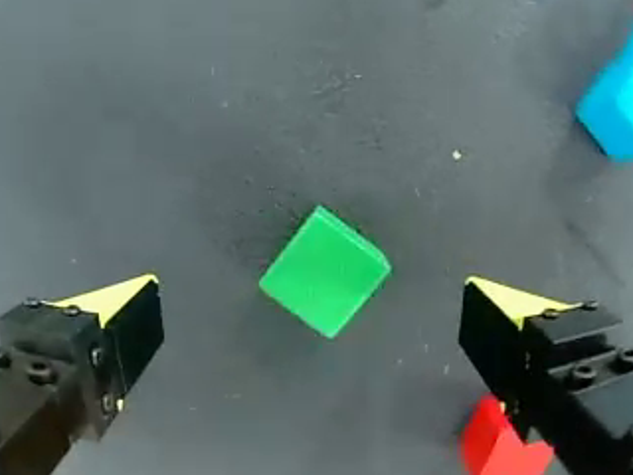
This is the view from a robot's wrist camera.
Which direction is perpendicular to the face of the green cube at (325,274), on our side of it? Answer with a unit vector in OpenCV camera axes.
x=-0.06, y=0.16, z=-0.99
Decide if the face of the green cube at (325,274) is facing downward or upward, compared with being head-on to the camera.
Down.
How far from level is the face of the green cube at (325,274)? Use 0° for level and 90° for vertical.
1 degree.
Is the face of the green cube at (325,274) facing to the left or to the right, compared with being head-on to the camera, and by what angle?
2 degrees left.
